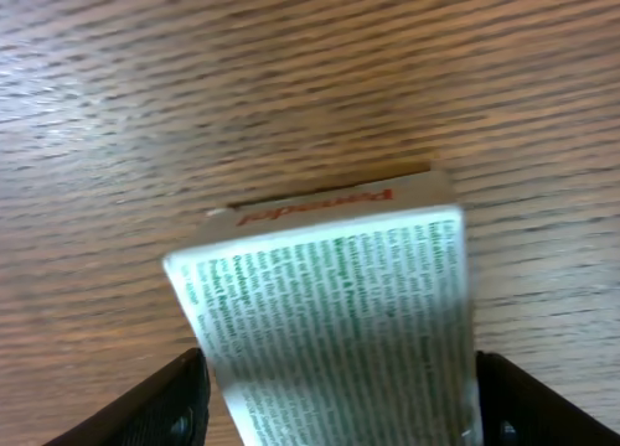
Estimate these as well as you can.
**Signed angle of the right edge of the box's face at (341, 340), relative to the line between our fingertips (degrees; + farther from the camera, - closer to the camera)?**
-2

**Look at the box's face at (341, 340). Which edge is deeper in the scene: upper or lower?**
Lower

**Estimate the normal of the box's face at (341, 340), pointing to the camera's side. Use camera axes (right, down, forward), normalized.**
x=-0.13, y=0.36, z=-0.92

